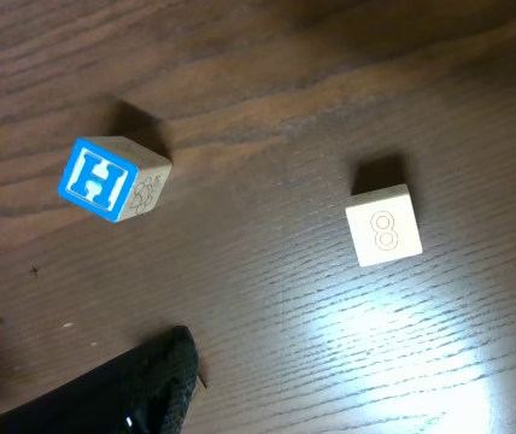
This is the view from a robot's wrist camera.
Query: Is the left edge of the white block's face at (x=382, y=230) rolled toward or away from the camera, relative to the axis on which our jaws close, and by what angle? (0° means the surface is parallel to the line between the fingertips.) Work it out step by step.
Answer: Normal (right, down, forward): x=-0.32, y=0.23, z=-0.92
Line between the fingertips: x=0.95, y=0.01, z=-0.31
Result: 1° away from the camera
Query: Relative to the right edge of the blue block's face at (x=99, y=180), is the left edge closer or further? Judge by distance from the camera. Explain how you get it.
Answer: Normal (right, down, forward): x=-0.33, y=0.18, z=-0.93
Result: further
